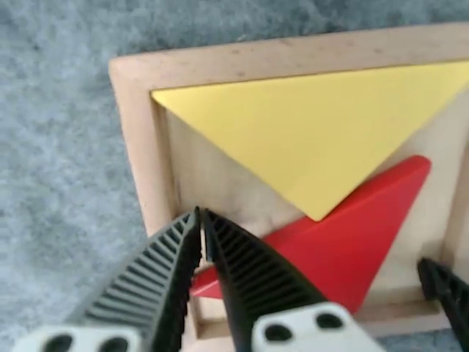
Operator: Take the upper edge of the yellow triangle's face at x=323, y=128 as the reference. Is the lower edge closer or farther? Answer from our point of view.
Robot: Farther
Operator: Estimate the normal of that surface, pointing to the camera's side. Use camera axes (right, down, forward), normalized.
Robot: (0.04, 0.41, -0.91)
